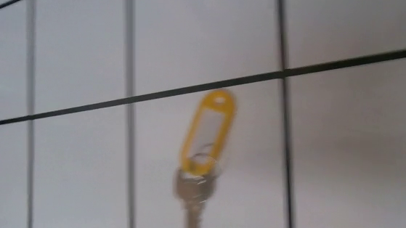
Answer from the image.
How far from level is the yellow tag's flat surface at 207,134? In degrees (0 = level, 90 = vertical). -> 1°
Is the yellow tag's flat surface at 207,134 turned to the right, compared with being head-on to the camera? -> nope
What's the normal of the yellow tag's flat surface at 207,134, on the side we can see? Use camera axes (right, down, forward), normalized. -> (-0.50, -0.19, -0.85)
